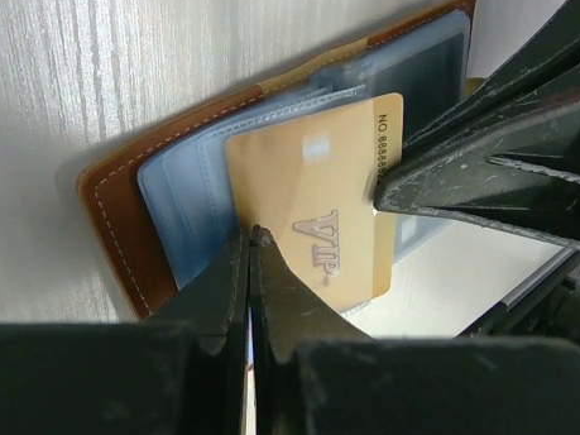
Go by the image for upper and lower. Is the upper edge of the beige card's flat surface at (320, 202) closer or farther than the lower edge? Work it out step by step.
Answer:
Normal (right, down, forward): (0.48, 0.46, -0.75)
Result: Closer
